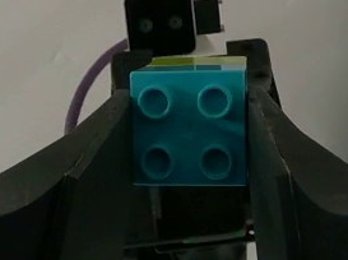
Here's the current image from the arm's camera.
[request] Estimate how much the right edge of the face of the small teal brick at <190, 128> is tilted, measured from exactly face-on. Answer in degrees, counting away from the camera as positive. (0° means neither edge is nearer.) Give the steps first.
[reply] Normal (right, down, forward): x=-0.19, y=0.15, z=-0.97
Result: -9
